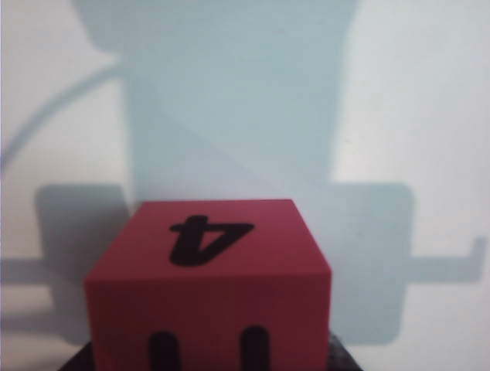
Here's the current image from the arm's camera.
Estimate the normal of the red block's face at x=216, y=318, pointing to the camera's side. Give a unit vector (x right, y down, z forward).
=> x=0.03, y=0.21, z=-0.98
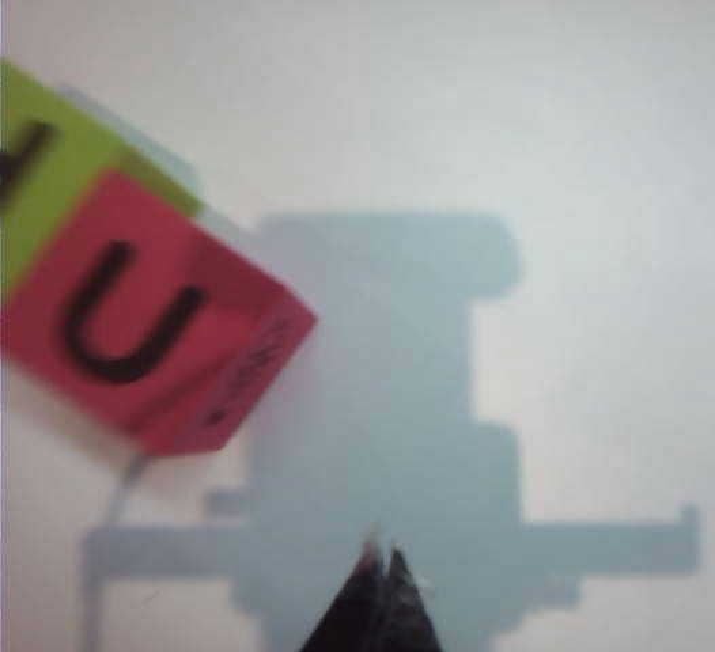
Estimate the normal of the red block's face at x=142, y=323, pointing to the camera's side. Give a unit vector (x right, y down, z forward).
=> x=-0.10, y=-0.07, z=-0.99
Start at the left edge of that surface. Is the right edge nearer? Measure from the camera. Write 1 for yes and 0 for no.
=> 1
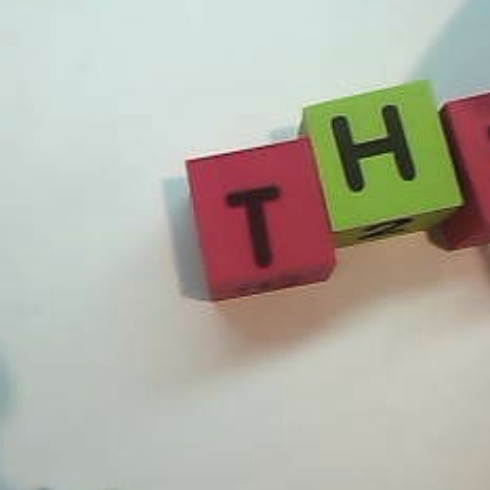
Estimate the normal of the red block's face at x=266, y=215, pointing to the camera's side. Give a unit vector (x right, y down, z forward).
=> x=0.00, y=-0.17, z=-0.99
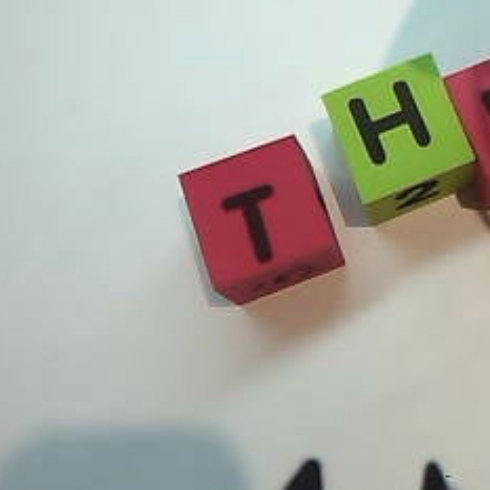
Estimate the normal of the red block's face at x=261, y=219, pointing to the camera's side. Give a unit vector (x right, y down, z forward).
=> x=-0.19, y=-0.19, z=-0.96
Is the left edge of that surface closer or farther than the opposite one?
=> farther
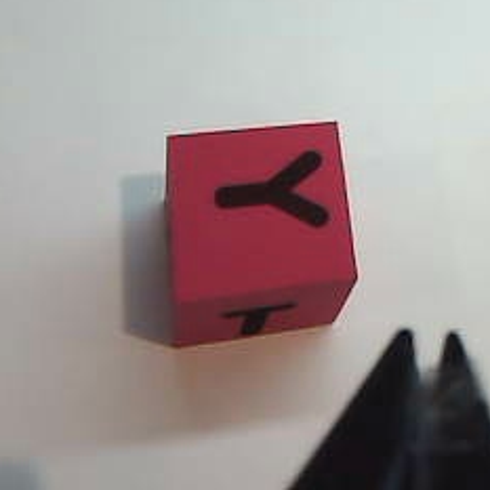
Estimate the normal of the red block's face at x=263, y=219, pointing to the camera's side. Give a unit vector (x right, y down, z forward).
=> x=0.05, y=-0.31, z=-0.95
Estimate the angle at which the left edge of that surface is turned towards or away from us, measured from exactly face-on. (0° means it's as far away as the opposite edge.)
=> towards by 4 degrees
